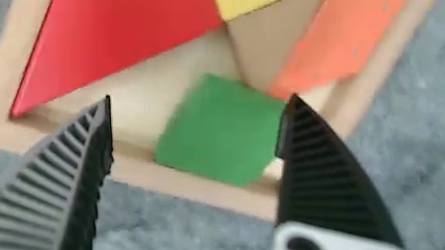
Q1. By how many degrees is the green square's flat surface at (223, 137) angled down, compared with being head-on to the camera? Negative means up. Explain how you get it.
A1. Normal (right, down, forward): [0.25, 0.48, -0.84]
Result: 32

